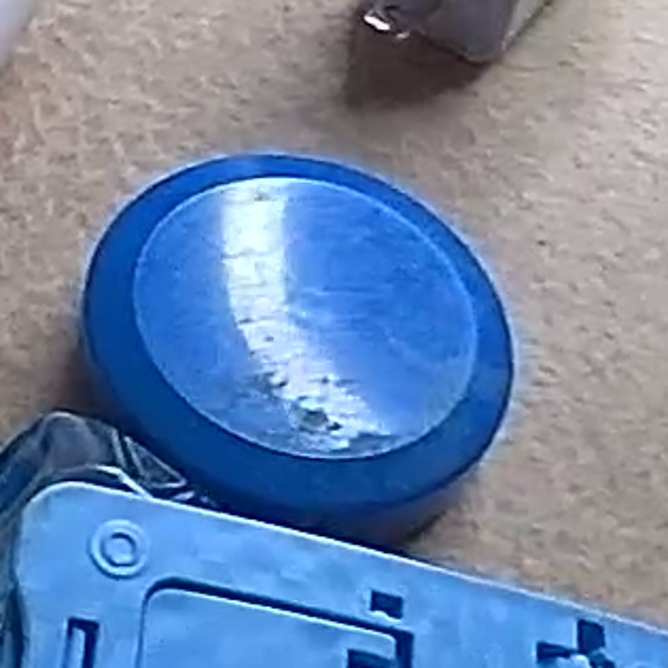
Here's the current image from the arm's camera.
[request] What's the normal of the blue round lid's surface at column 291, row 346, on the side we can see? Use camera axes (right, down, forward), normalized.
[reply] (0.21, -0.55, -0.81)
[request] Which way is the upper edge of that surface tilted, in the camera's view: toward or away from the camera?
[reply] away
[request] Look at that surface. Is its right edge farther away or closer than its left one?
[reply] farther away
